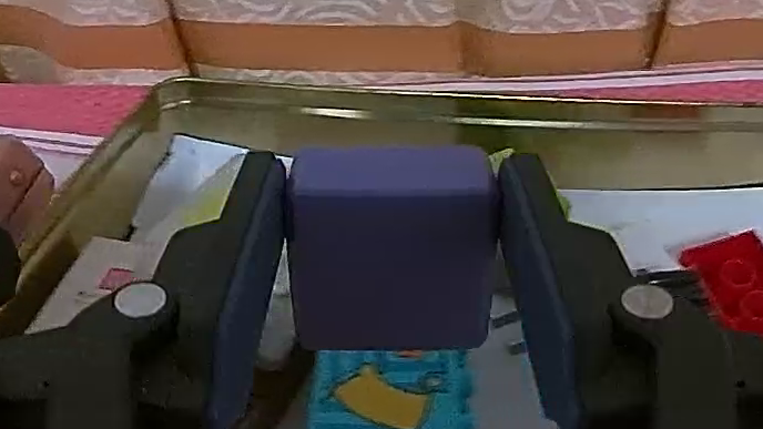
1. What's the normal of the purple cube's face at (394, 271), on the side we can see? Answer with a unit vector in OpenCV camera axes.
x=-0.01, y=0.55, z=-0.83
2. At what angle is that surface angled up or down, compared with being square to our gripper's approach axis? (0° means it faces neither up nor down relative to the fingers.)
0 degrees
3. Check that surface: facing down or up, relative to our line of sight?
down
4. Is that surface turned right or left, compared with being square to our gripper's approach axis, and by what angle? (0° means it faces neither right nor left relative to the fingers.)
0 degrees
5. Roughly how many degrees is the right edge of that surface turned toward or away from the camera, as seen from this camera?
0 degrees
